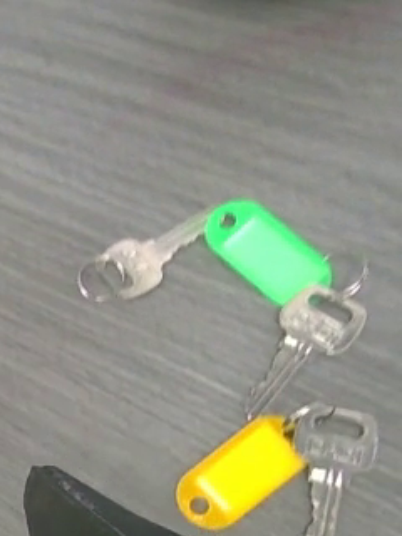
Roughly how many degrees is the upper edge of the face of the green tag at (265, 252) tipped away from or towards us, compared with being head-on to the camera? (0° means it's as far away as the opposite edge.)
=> 18° away
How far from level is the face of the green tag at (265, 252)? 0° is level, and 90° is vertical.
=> 9°
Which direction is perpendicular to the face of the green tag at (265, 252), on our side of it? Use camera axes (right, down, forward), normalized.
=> [0.04, -0.30, -0.95]
